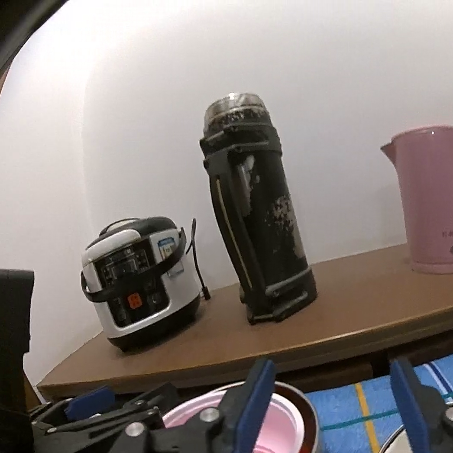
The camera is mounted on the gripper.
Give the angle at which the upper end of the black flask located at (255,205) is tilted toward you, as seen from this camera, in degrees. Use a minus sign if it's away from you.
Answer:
-6
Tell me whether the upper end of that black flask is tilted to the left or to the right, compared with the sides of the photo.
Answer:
Left.
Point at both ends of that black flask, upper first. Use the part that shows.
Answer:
(231,93) and (286,318)
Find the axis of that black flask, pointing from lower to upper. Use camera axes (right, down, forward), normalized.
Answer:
x=-0.28, y=-0.96, z=0.04
